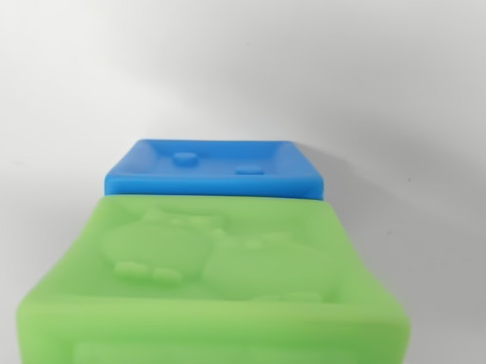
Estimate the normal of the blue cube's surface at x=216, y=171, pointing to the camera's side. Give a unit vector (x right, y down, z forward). (0.02, -0.97, -0.24)
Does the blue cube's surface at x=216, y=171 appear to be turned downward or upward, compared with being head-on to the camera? upward
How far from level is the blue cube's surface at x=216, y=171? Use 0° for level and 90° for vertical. 90 deg
